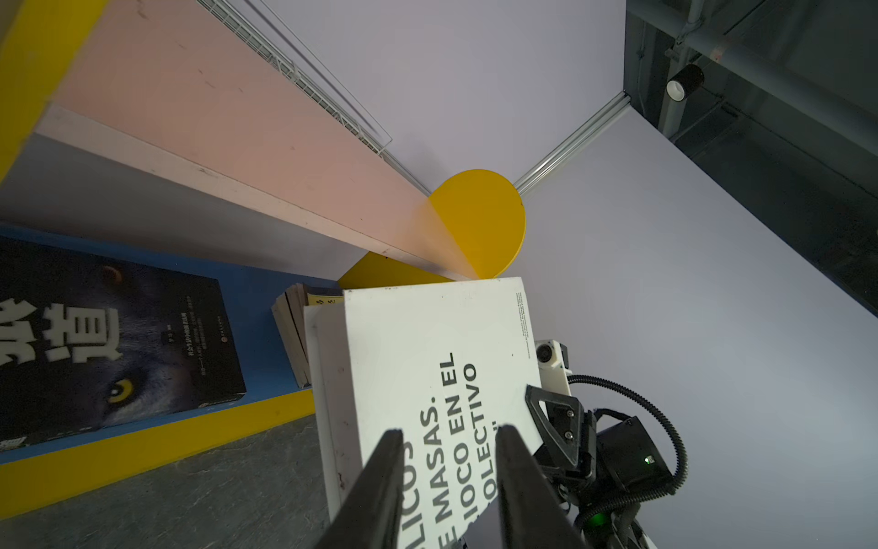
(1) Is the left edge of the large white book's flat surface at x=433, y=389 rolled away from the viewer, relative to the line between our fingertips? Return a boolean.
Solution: false
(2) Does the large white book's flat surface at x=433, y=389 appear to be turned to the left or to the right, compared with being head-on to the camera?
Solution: to the right
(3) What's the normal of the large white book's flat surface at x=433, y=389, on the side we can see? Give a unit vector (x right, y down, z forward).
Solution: x=0.72, y=-0.19, z=-0.66
